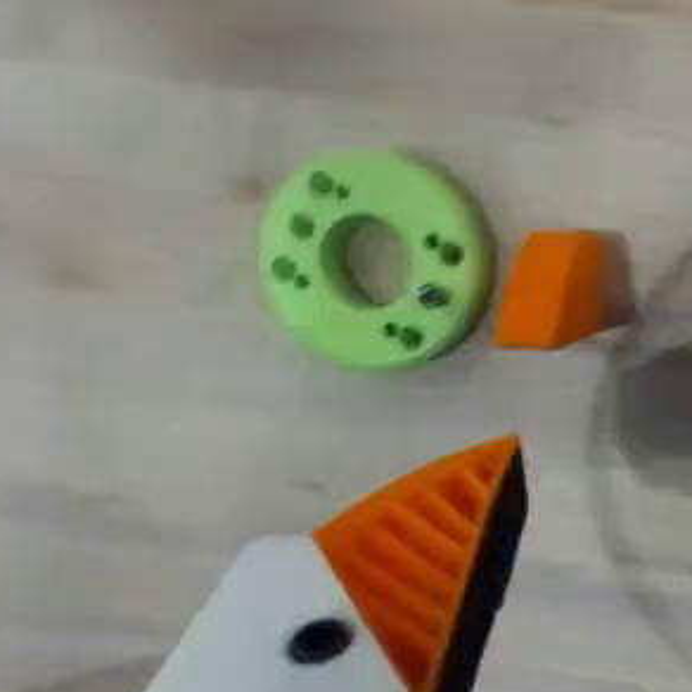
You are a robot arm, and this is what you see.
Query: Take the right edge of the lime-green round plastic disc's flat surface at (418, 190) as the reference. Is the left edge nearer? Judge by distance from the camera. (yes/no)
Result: no
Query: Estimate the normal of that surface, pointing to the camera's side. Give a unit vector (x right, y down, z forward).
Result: [-0.42, 0.09, -0.90]
